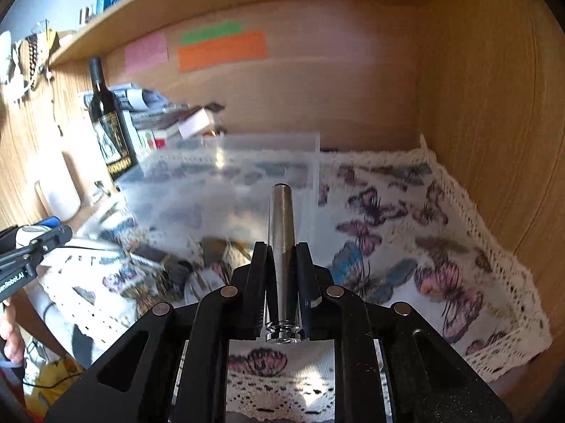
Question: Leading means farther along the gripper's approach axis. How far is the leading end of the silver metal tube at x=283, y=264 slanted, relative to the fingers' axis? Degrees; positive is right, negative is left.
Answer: 0

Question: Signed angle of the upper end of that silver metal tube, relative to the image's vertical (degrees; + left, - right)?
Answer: 1

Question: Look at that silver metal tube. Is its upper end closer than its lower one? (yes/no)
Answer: no

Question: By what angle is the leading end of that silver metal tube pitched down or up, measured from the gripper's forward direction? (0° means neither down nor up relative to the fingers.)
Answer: 26 degrees up

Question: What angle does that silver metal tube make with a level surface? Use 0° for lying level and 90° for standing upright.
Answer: 7 degrees

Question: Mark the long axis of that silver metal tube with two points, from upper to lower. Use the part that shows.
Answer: x=282, y=184 and x=283, y=343

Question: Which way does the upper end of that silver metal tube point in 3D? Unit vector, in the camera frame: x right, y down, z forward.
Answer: x=-0.01, y=-0.71, z=0.71

